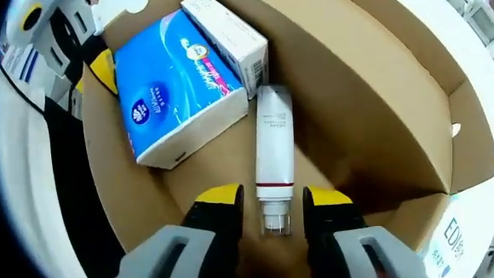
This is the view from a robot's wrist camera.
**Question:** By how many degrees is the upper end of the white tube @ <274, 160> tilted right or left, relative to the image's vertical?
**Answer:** left by 1°

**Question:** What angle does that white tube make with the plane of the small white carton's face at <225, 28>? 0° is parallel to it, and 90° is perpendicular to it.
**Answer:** 3°

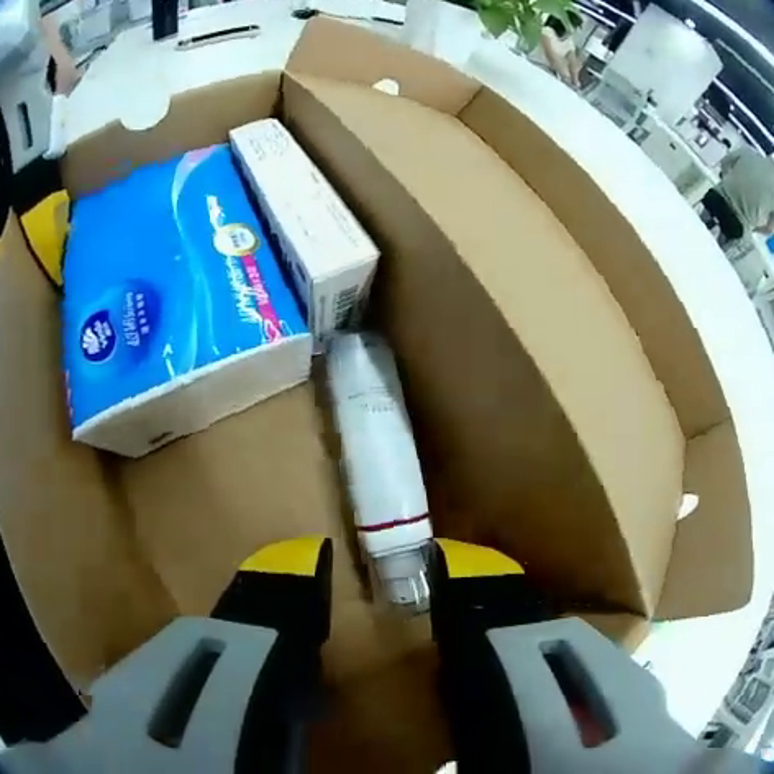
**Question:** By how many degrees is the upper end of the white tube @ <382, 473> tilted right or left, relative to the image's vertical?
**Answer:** left by 12°

